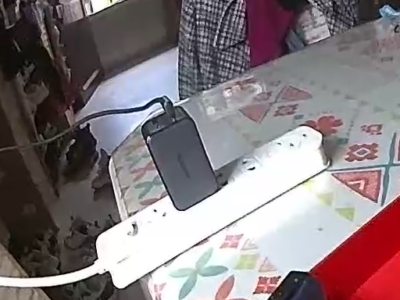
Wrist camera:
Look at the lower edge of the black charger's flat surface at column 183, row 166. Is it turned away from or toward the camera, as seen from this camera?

away from the camera

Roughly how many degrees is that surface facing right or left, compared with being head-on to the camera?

14 deg right

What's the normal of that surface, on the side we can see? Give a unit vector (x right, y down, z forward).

(0.26, 0.27, -0.93)

